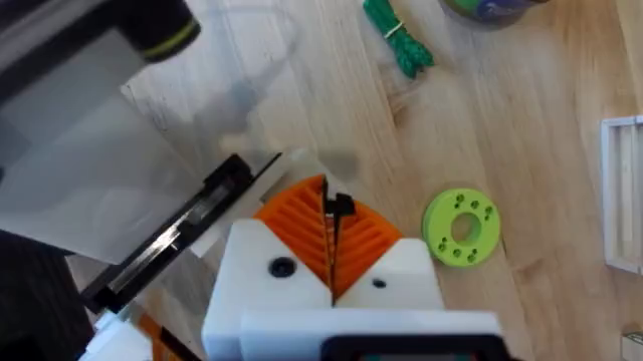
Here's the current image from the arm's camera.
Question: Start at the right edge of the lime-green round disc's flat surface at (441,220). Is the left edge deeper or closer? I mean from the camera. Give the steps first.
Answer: Normal (right, down, forward): x=0.16, y=0.06, z=-0.98
Result: closer

